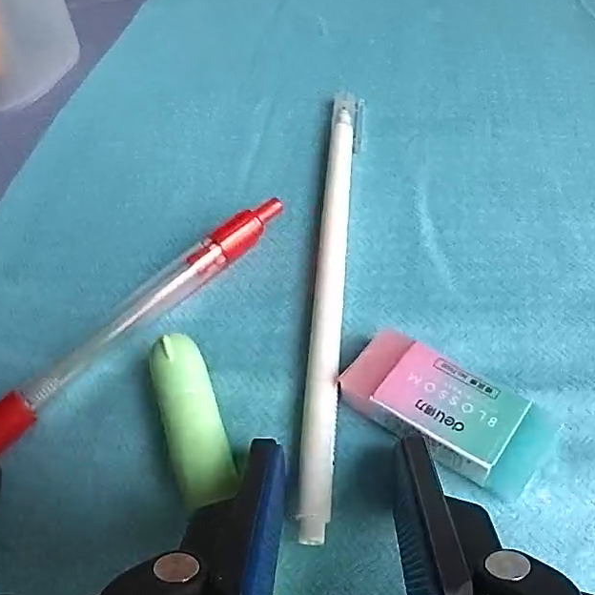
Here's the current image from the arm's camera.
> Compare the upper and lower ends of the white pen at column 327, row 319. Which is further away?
the upper end
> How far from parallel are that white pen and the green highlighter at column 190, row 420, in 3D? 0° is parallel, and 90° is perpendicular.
23 degrees
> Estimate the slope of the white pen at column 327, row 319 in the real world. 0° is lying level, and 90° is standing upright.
1 degree
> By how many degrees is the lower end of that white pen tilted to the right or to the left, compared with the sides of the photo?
4 degrees to the left
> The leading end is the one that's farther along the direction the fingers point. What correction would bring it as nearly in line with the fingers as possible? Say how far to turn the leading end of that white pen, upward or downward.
turn it 38 degrees downward
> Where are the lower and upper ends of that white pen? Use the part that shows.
column 310, row 545 and column 343, row 93
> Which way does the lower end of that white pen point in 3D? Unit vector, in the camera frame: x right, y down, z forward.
(-0.09, 0.79, -0.60)
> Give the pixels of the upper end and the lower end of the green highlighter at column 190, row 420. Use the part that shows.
column 169, row 334 and column 214, row 505
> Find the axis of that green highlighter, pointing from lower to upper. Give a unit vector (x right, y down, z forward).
(-0.30, -0.80, 0.52)
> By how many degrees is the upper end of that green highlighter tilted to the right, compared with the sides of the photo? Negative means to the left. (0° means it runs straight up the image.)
-15
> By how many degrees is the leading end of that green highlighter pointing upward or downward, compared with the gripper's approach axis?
44 degrees upward
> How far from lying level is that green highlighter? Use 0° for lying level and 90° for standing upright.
6 degrees
